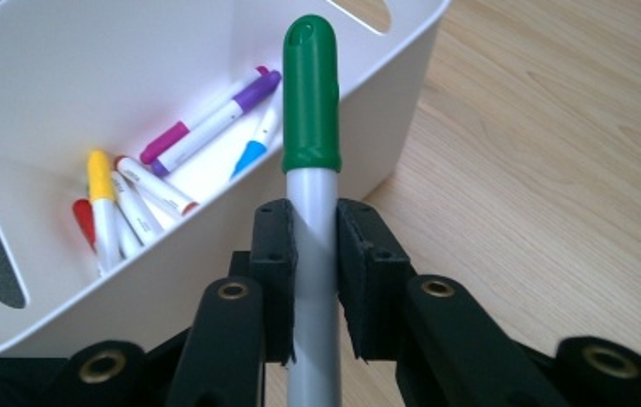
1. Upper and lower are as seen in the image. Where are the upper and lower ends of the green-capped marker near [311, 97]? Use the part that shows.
[310, 15] and [311, 171]
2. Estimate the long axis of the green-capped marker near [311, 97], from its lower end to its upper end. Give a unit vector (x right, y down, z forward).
x=-0.01, y=-0.99, z=0.14
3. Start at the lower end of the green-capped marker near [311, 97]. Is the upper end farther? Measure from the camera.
Yes.
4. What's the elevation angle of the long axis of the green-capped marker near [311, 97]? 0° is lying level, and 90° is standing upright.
15°.
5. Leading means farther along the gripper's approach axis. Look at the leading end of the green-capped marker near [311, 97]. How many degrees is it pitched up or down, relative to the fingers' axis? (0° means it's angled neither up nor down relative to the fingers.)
64° up.
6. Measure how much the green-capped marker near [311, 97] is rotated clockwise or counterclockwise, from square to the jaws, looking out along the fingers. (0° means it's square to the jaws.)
0°.
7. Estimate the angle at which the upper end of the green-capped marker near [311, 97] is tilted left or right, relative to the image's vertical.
1° left.
